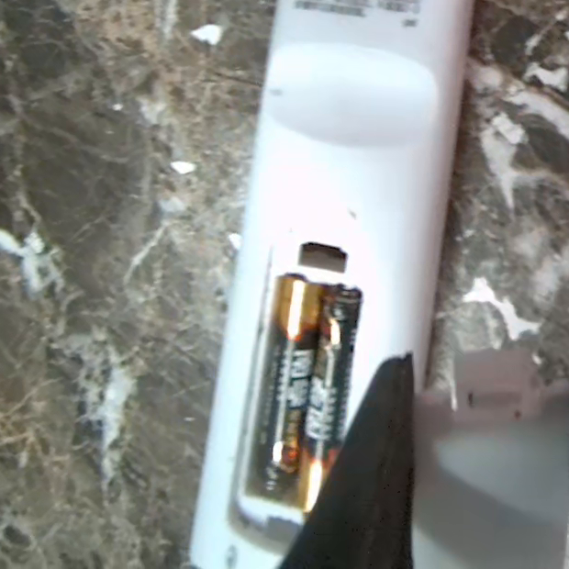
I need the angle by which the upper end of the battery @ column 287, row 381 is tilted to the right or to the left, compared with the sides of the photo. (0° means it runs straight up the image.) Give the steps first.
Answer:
Ends: upper column 301, row 275; lower column 271, row 503
Result: To the right by 8 degrees
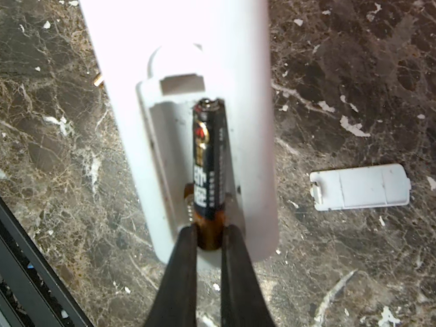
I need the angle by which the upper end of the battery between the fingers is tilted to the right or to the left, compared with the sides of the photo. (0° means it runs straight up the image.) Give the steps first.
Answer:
Ends: upper column 208, row 98; lower column 209, row 250
Result: 0 degrees
